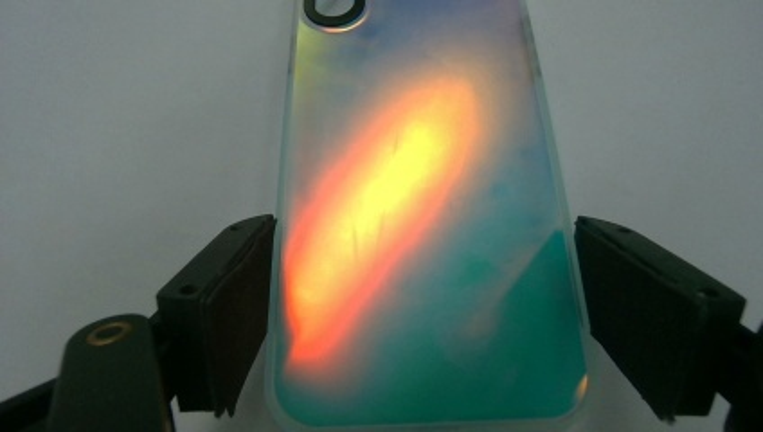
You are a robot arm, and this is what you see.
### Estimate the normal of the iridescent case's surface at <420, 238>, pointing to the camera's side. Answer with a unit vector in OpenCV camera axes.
[-0.01, -0.32, -0.95]

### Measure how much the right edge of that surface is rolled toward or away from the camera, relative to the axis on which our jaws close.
0 degrees.

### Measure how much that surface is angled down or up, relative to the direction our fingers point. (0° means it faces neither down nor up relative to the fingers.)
Up by 36 degrees.

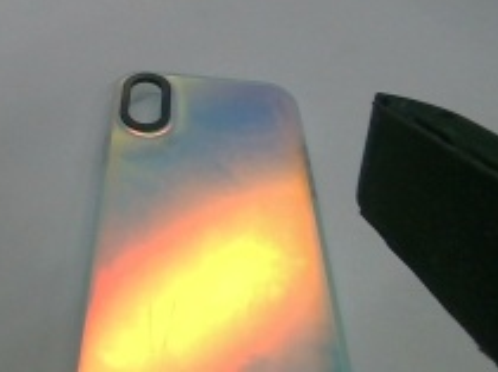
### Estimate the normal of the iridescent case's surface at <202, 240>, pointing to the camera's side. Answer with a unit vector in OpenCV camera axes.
[0.23, -0.59, -0.78]

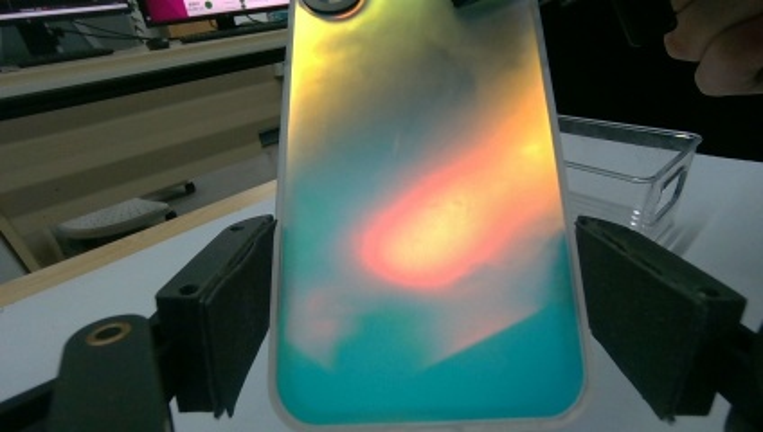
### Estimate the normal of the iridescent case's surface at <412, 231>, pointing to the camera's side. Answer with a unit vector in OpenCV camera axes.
[-0.04, -0.21, -0.98]

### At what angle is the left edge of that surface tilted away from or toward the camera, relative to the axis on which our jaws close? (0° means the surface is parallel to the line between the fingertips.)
Away from the camera by 2 degrees.

